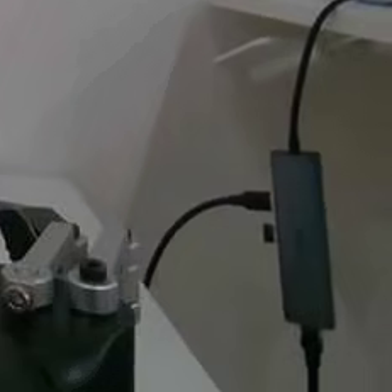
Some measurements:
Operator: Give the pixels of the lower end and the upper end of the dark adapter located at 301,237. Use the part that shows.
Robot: 309,329 and 294,151
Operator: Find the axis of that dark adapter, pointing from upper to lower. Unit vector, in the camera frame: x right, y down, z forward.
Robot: x=0.02, y=0.99, z=0.13
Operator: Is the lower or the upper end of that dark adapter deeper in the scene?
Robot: Lower.
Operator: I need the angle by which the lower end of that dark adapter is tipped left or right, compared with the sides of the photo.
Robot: Right by 5°.
